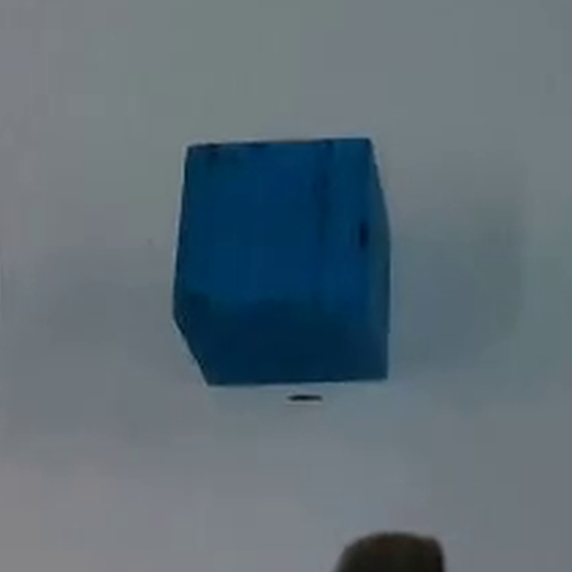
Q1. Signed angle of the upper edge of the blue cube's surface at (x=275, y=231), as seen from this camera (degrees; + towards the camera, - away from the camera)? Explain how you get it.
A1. Normal (right, down, forward): [-0.13, -0.44, -0.89]
Result: -28

